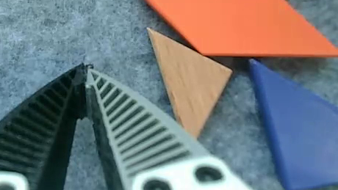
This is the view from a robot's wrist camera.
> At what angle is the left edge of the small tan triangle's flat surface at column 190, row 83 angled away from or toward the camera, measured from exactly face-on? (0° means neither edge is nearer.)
toward the camera by 8°
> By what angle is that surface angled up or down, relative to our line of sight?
down by 5°
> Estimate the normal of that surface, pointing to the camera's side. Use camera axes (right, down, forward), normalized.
[0.07, 0.12, -0.99]
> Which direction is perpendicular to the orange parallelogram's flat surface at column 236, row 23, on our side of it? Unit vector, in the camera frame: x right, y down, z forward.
[0.08, 0.11, -0.99]
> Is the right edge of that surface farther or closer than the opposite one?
farther
